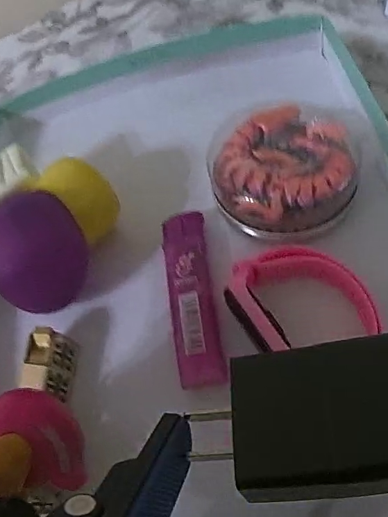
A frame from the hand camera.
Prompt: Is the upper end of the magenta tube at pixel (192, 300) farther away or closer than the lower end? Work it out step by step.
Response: Ends: upper (182, 213); lower (204, 387)
Axis, lower to upper (right, down, forward): [-0.11, -0.86, 0.49]
Result: Farther away

